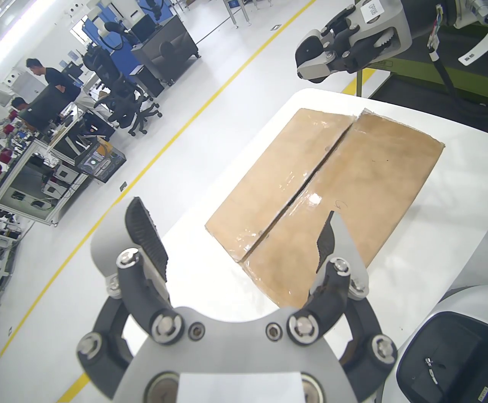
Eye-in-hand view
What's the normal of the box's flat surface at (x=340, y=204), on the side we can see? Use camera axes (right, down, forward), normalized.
(-0.38, -0.39, -0.84)
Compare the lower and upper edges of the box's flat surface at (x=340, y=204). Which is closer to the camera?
Lower.
